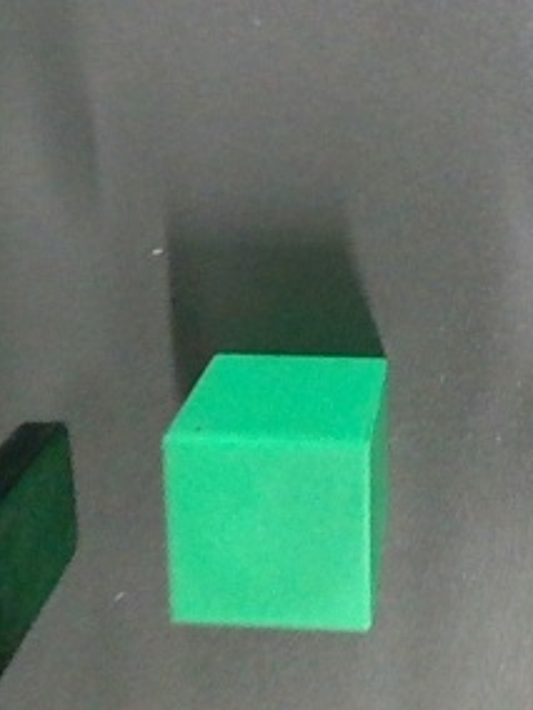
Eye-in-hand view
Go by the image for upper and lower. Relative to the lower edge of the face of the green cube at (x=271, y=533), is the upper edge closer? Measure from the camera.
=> yes
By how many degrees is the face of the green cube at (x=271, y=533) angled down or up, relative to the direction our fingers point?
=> 2° down
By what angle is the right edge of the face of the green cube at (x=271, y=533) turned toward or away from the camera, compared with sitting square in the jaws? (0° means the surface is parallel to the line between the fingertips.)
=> 5° toward
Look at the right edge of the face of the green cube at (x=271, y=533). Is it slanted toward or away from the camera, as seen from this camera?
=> toward
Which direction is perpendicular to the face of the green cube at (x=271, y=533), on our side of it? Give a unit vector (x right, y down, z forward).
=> [-0.22, 0.35, -0.91]
